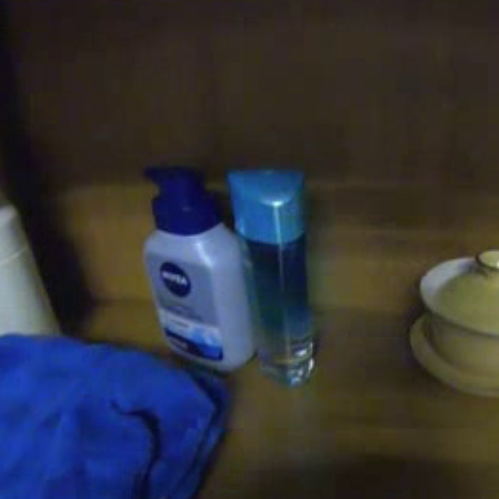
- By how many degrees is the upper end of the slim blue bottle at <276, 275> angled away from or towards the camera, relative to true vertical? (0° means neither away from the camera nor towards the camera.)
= 2 degrees towards
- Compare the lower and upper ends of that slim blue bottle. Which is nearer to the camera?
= Upper
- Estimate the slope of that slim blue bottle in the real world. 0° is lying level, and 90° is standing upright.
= 88 degrees
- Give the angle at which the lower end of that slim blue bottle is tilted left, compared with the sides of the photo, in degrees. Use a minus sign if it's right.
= -8
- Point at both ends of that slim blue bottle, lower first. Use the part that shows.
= <291, 384> and <263, 167>
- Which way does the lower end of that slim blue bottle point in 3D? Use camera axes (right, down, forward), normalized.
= x=0.13, y=0.86, z=0.49
